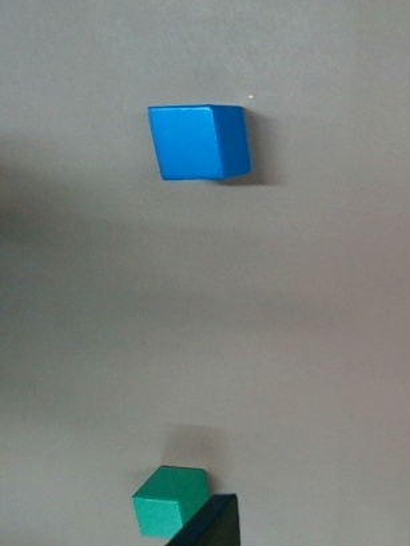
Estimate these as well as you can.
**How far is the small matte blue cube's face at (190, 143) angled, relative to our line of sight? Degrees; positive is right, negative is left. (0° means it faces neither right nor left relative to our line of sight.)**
-27

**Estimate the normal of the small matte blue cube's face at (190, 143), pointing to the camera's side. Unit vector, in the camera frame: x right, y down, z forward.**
[-0.43, 0.27, -0.86]

